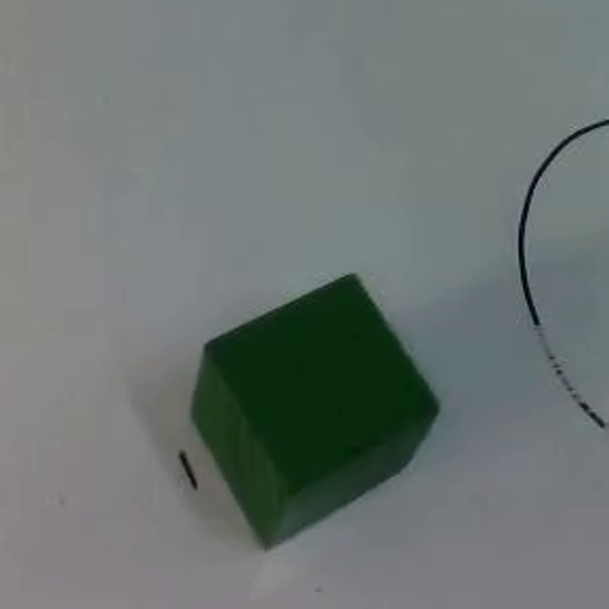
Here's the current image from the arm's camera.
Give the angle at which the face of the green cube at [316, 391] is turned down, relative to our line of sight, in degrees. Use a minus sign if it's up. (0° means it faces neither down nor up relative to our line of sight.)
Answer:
-23
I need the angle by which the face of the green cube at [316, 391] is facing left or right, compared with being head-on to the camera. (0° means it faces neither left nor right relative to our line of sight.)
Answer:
8 deg right
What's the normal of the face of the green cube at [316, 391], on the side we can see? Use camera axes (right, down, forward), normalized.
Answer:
(0.12, -0.44, -0.89)
